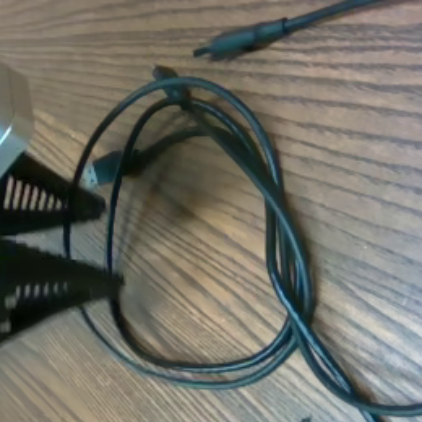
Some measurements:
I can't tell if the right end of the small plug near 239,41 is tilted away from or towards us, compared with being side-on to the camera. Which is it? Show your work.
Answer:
Ends: right 287,26; left 193,56
Axis, left to right (right, down, forward): (0.77, 0.00, -0.64)
Result: towards
